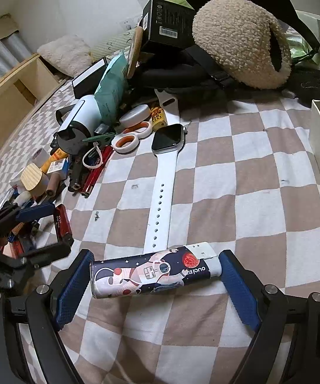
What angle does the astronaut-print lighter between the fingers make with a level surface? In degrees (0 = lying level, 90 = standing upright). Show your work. Ends: right (218, 256); left (90, 282)
Axis, left to right (right, down, forward): [0.97, -0.15, 0.19]
Up: [-0.39, -0.55, -0.74]
Result: 26°
